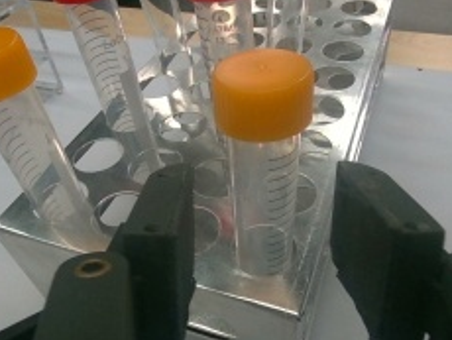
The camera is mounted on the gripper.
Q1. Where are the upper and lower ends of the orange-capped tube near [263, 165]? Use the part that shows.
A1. [264, 49] and [263, 276]

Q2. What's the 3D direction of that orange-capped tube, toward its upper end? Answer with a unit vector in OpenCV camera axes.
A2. x=-0.06, y=-0.74, z=-0.67

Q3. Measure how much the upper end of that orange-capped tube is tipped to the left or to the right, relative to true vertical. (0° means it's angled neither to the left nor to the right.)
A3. 1 degree right

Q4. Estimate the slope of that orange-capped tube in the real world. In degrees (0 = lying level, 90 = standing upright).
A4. 89 degrees

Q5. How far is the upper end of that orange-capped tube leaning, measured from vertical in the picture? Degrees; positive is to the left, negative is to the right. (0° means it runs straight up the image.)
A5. 0

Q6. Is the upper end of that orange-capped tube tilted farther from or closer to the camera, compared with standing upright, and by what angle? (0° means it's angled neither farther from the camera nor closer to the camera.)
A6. 1 degree farther

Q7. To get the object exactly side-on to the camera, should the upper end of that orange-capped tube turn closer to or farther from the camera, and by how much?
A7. turn it 45 degrees farther from the camera

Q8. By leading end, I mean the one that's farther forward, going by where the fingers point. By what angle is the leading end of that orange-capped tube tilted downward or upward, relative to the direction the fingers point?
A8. 61 degrees down

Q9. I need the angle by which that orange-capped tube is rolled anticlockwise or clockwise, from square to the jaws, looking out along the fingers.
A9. 4 degrees anticlockwise

